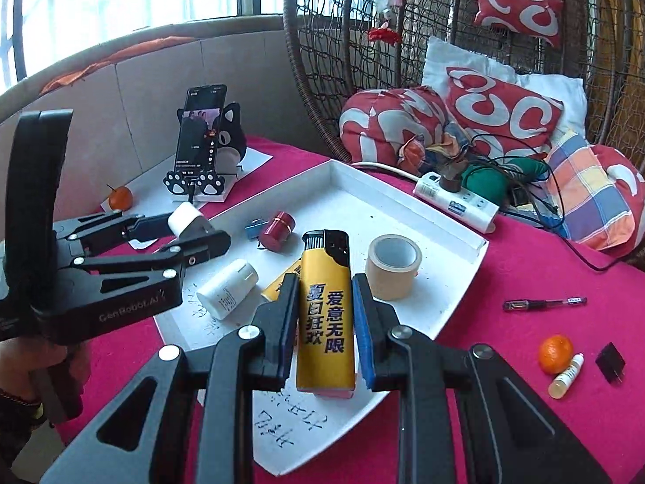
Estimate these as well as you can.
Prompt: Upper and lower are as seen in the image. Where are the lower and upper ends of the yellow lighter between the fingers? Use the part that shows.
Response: 328,398 and 322,229

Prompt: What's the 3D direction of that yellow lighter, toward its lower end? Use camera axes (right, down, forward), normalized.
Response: (0.03, 0.84, -0.54)

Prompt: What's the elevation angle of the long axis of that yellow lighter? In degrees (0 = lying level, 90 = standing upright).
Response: 11 degrees

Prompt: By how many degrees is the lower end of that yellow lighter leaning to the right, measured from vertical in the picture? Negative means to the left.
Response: 2

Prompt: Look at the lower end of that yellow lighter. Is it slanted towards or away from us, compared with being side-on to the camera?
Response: towards

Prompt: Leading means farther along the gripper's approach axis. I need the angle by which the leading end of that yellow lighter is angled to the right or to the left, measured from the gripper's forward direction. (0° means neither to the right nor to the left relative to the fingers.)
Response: left by 3 degrees

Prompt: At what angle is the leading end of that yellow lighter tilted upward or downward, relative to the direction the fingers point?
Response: up by 36 degrees

